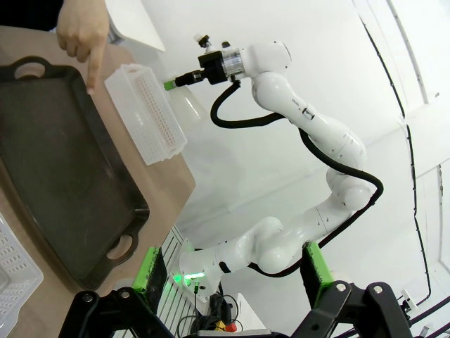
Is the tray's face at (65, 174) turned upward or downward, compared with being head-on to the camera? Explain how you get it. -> Normal (right, down, forward): x=0.89, y=-0.39, z=-0.22
Result: up
